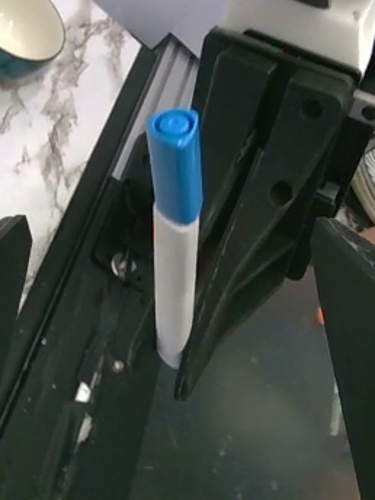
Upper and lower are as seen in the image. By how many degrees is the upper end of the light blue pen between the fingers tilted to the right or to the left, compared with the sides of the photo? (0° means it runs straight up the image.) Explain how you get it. Ends: upper (178, 109); lower (175, 368)
Result: To the right by 1 degree.
